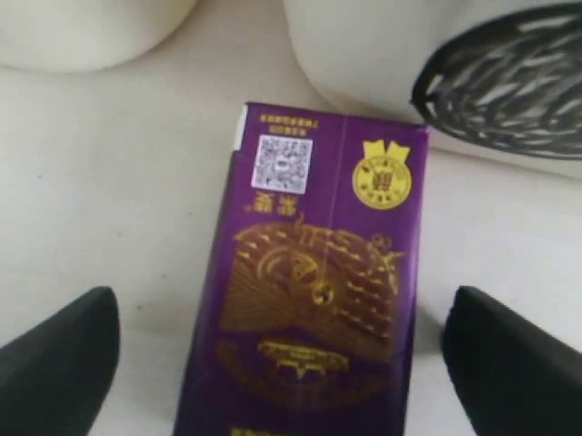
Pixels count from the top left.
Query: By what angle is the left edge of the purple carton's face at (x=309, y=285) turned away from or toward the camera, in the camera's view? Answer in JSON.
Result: {"direction": "away", "degrees": 1}
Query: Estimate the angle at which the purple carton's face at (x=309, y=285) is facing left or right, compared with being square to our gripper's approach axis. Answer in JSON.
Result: {"direction": "left", "degrees": 6}
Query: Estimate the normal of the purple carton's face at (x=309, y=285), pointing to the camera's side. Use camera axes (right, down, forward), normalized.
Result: (-0.06, -0.18, -0.98)
